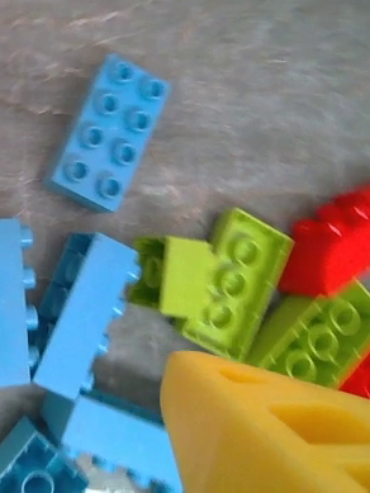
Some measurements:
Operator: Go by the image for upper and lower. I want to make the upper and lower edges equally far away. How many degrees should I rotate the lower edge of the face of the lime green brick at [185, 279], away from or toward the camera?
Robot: Turn it 5° toward the camera.
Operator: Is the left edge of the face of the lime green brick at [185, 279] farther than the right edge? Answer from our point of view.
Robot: No.
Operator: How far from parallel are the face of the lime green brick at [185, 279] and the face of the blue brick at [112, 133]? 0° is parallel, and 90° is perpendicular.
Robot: 1°.
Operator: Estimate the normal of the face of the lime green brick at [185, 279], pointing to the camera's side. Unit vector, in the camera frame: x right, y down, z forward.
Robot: [0.53, 0.01, -0.85]
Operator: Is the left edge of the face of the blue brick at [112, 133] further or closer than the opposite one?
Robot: Closer.
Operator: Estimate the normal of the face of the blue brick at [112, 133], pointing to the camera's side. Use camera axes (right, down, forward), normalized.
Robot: [0.52, 0.01, -0.86]
